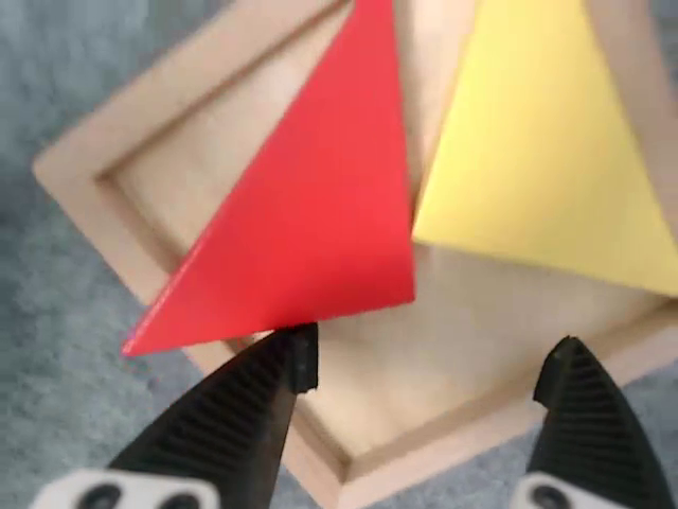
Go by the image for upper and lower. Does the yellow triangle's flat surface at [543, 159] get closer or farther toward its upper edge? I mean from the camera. closer
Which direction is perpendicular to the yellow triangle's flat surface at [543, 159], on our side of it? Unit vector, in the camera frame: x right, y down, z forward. [0.00, 0.33, -0.94]
